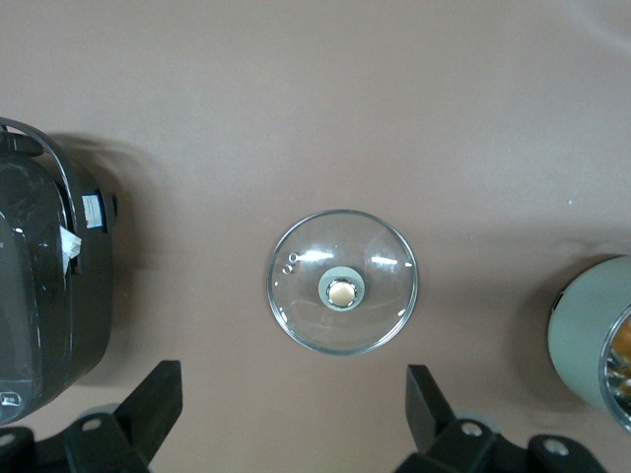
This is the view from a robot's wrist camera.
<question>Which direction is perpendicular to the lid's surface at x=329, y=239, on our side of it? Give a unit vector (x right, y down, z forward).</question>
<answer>[-0.03, 0.12, -0.99]</answer>
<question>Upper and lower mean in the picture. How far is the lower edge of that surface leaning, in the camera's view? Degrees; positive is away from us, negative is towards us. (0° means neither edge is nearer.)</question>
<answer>7</answer>
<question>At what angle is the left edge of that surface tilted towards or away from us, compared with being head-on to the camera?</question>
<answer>0°</answer>
